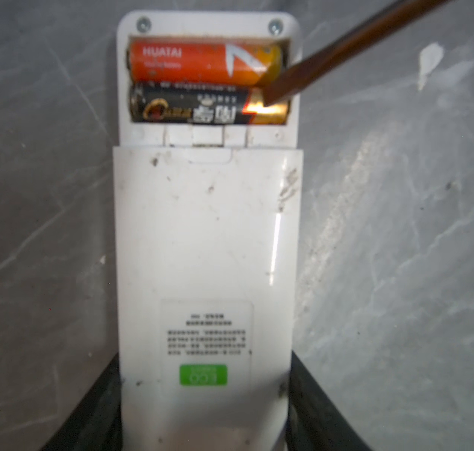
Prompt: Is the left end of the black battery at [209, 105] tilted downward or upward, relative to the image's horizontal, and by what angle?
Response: 5° up.

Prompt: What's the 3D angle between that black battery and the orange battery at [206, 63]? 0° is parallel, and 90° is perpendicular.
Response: 2°.

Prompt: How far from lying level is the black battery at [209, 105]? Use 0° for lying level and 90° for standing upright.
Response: 2°.

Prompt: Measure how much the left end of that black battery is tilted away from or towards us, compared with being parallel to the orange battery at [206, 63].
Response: 0°.

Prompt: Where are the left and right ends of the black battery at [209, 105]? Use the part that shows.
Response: [129, 98] and [287, 113]

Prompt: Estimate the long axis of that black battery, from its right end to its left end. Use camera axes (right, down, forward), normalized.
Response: x=-0.99, y=-0.08, z=-0.15

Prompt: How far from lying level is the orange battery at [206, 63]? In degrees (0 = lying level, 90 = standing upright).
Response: 2°.

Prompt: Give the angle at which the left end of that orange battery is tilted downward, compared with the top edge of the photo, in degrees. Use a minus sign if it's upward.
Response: -3

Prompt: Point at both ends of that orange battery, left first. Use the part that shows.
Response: [128, 59] and [282, 68]

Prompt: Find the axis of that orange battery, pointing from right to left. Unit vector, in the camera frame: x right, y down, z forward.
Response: x=-0.99, y=-0.04, z=-0.14

